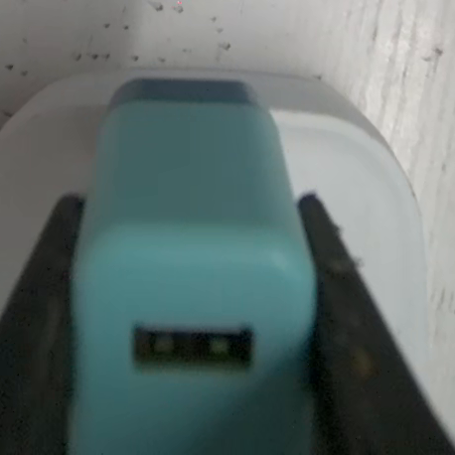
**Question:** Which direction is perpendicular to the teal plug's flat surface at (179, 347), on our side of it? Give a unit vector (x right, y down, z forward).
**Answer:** [0.06, 0.49, -0.87]

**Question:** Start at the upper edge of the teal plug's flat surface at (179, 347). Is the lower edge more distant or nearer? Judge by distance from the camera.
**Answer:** More distant

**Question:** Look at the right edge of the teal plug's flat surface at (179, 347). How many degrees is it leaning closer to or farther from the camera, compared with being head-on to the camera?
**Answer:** 0 degrees

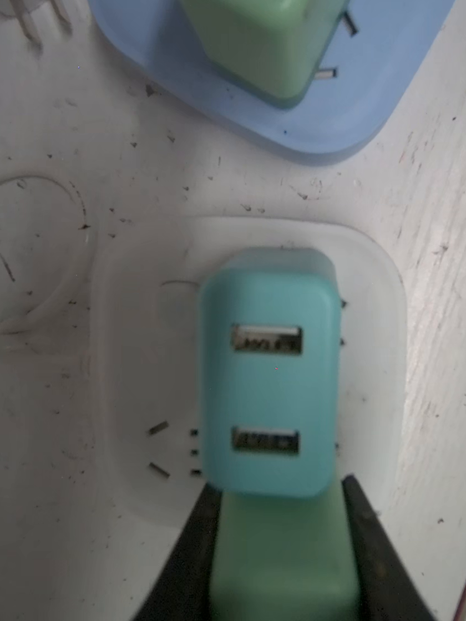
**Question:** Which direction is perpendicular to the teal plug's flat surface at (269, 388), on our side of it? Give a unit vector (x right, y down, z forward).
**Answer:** [-0.20, 0.17, -0.97]

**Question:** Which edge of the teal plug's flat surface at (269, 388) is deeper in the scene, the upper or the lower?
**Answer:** The lower edge

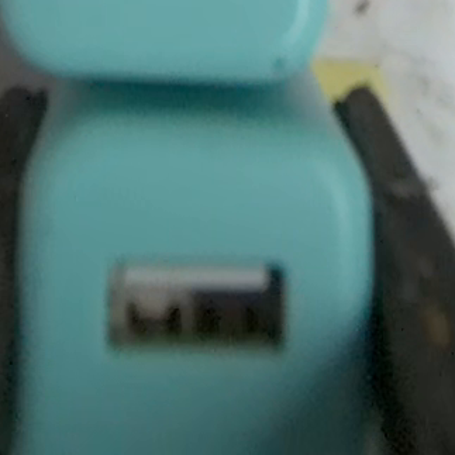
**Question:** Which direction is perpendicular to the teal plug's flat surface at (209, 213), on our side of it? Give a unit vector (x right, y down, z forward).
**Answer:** [0.03, 0.35, -0.94]

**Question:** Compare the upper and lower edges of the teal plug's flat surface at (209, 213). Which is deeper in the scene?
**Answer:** The lower edge

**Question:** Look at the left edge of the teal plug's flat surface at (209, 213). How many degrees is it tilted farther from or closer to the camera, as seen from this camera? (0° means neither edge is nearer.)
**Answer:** 1 degree closer to the camera

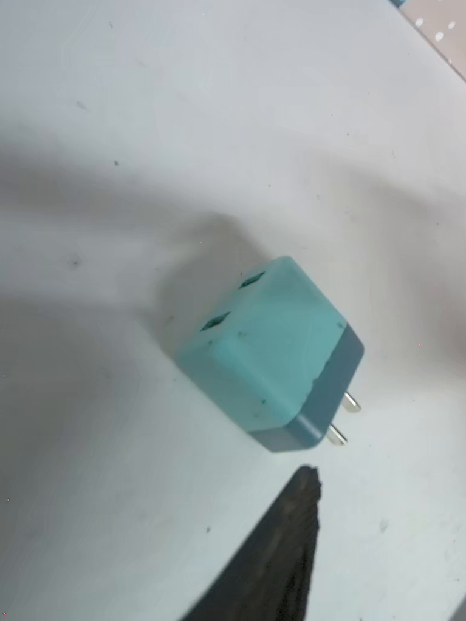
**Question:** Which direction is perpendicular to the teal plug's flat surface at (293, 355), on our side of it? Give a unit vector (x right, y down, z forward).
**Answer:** [0.51, -0.20, -0.83]

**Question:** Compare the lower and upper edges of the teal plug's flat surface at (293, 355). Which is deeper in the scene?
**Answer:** The upper edge

